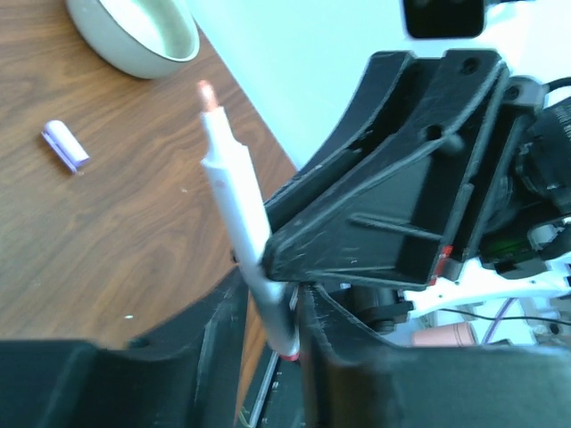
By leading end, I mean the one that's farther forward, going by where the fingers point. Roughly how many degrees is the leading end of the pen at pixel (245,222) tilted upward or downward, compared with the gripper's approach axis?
upward by 75°

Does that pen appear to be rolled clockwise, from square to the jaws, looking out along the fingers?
no

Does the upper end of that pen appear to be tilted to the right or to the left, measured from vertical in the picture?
to the left

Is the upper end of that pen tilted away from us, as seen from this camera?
no

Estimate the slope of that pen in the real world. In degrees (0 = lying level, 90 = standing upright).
24°

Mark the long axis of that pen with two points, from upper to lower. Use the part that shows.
(202,80) and (287,362)

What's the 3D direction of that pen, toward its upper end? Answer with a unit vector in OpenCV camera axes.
x=-0.18, y=-0.83, z=-0.52

